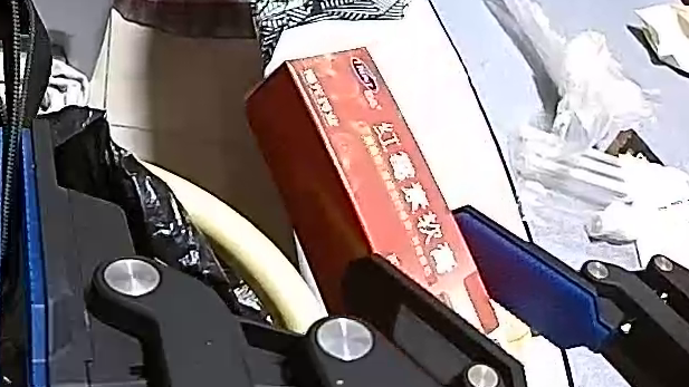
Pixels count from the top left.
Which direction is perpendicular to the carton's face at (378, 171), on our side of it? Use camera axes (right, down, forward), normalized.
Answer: [0.55, -0.39, -0.74]
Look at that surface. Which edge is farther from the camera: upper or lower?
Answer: the upper edge
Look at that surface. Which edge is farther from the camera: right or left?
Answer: the right edge
